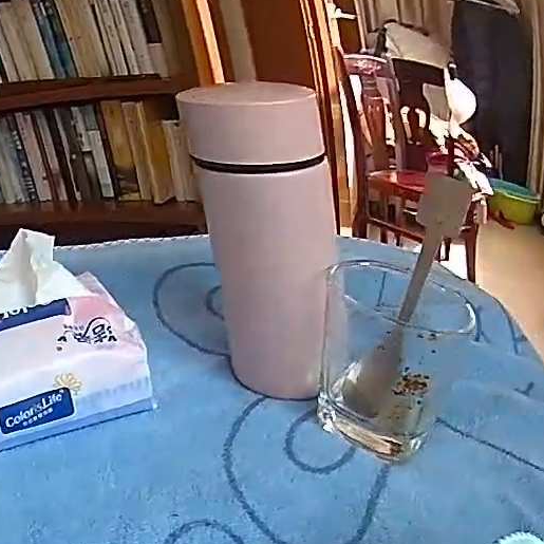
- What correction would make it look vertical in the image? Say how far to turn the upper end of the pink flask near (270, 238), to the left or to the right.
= turn it 4 degrees right
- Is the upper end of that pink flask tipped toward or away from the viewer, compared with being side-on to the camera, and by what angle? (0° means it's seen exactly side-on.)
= 21 degrees toward
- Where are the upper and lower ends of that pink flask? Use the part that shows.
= (251, 80) and (275, 399)
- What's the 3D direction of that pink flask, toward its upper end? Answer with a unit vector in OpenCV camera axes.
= x=0.00, y=-0.92, z=-0.39
